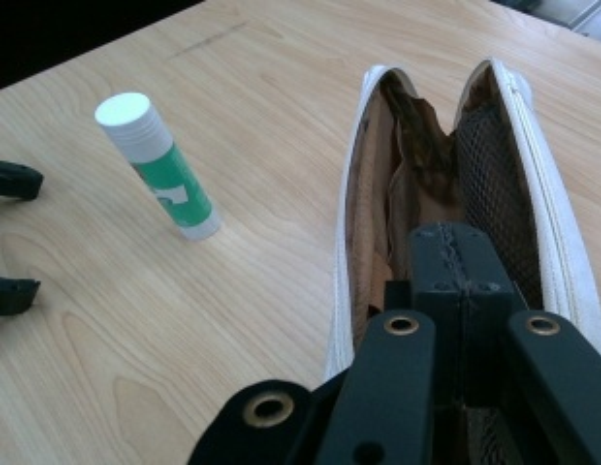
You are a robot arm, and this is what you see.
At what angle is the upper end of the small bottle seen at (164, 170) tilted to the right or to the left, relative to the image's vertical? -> Left by 34 degrees
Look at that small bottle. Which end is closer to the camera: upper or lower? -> Upper
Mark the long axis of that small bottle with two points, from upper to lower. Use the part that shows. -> (114, 96) and (209, 236)
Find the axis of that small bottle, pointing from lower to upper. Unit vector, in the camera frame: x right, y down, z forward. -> x=-0.21, y=-0.59, z=-0.78
